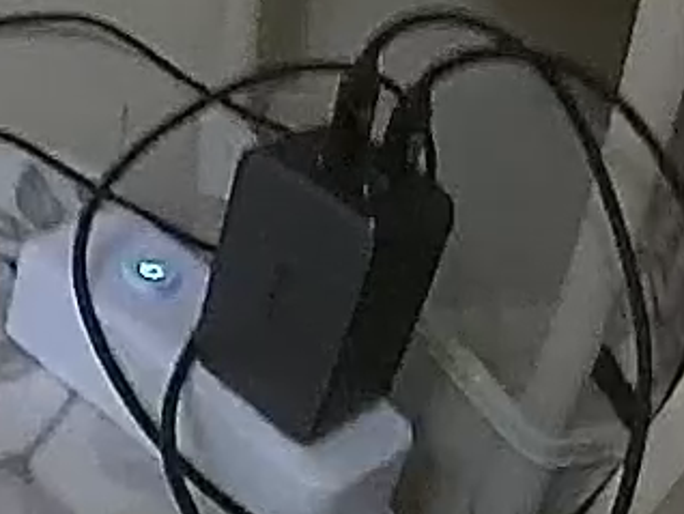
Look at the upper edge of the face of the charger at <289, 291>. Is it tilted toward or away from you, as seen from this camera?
toward me
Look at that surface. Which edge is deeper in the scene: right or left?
the left edge
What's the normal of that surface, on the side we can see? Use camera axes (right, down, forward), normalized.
x=-0.51, y=0.29, z=-0.81
